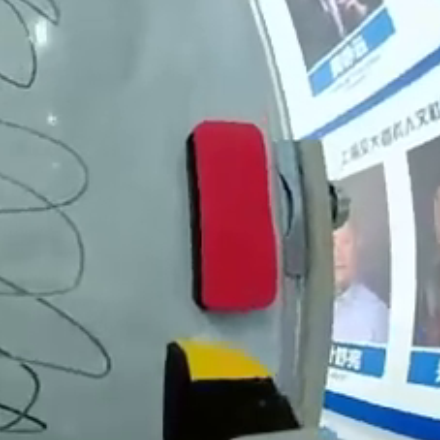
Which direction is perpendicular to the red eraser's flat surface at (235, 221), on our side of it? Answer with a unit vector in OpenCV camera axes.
[0.41, -0.14, -0.90]
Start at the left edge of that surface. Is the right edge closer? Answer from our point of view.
No.
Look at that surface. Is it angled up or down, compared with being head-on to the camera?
Up.
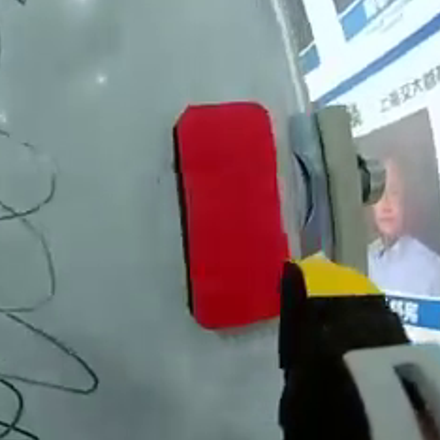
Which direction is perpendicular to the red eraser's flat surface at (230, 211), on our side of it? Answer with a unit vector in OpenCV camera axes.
[0.27, -0.02, -0.96]
